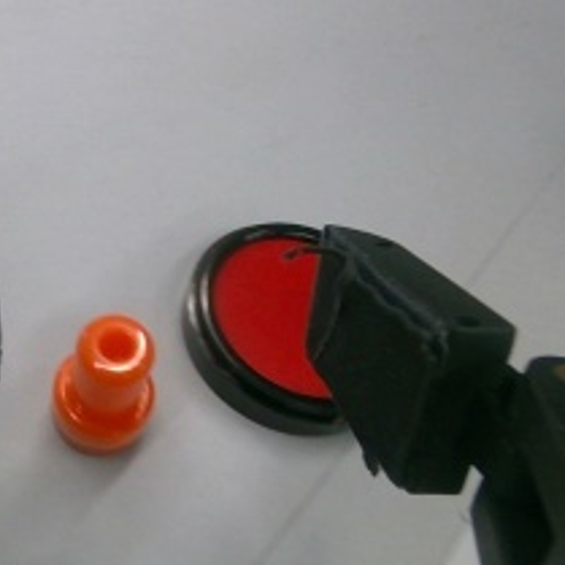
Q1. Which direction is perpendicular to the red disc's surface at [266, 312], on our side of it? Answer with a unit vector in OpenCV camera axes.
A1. x=0.39, y=-0.57, z=-0.72

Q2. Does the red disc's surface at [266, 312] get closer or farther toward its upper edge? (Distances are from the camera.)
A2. Farther

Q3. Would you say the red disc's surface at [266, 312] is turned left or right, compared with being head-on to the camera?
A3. Right

